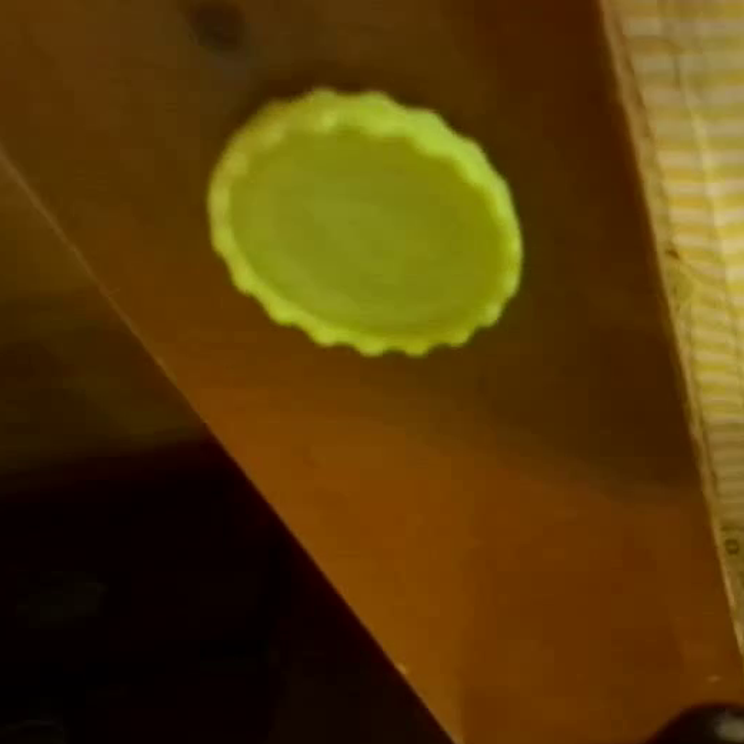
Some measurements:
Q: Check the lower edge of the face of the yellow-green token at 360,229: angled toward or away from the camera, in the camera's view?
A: Away from the camera.
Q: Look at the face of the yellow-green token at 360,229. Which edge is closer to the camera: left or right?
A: The right edge.
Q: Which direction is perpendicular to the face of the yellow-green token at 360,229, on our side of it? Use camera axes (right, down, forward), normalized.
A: (-0.10, 0.67, -0.73)
